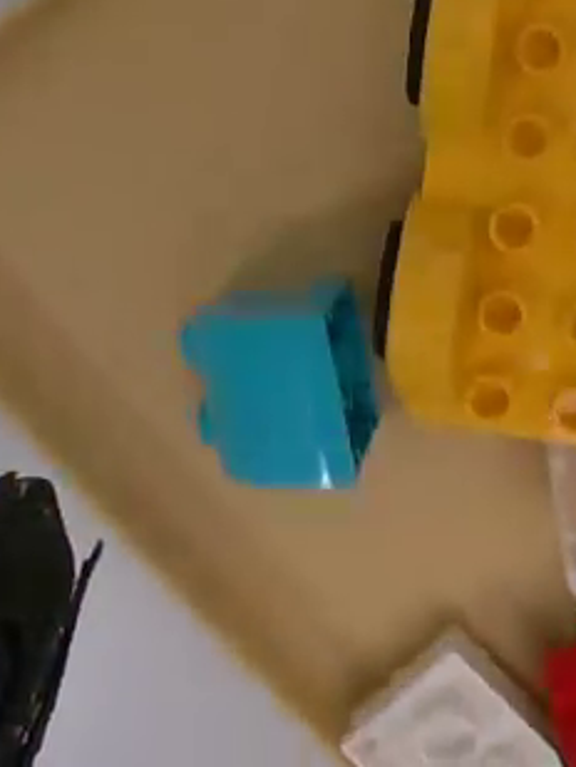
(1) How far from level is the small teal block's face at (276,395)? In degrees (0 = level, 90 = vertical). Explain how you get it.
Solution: Normal (right, down, forward): (-0.31, 0.37, -0.87)
Up: (-0.20, 0.29, -0.93)
Result: 9 deg.
